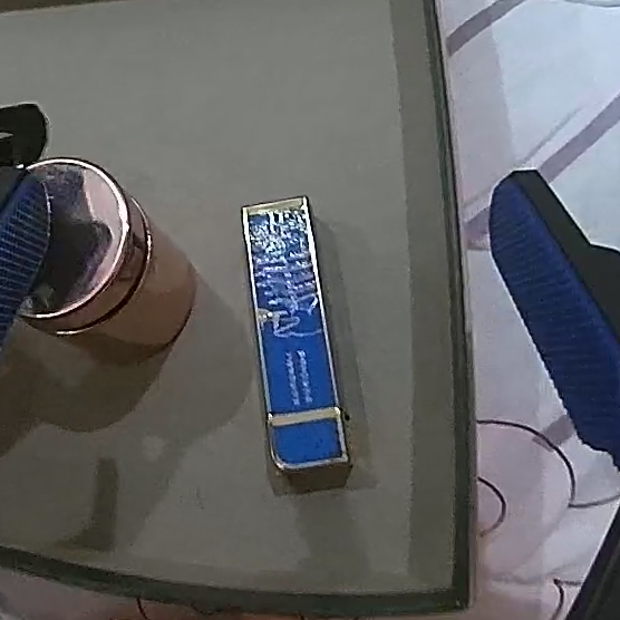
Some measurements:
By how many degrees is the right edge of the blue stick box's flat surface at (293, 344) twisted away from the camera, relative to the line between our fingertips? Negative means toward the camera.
-10
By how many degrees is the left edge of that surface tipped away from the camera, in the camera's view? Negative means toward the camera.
8
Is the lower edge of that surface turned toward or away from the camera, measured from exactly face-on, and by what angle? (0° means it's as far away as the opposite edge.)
toward by 12°
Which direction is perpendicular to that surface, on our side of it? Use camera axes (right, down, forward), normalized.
x=-0.11, y=-0.26, z=-0.96
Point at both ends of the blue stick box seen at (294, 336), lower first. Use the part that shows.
(310, 470) and (278, 200)
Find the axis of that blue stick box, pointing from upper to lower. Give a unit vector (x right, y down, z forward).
x=0.13, y=0.96, z=-0.27
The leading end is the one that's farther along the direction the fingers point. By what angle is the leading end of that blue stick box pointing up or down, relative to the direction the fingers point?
up by 33°
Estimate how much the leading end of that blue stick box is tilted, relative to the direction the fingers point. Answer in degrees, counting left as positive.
7
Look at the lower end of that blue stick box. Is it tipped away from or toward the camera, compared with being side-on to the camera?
toward
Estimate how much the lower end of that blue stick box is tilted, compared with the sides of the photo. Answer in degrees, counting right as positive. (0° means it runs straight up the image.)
7
